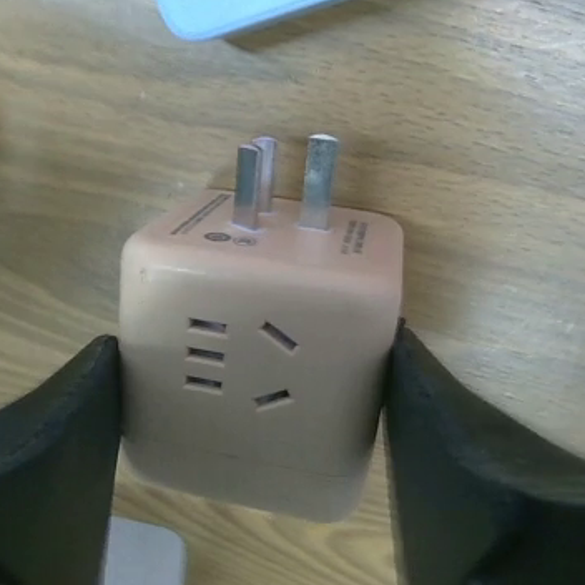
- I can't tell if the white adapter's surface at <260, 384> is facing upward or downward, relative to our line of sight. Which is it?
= downward
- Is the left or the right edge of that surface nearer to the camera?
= the right edge
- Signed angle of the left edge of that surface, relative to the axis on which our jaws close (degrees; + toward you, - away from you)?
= -9
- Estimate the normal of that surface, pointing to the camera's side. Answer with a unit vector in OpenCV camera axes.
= x=-0.15, y=0.37, z=-0.92
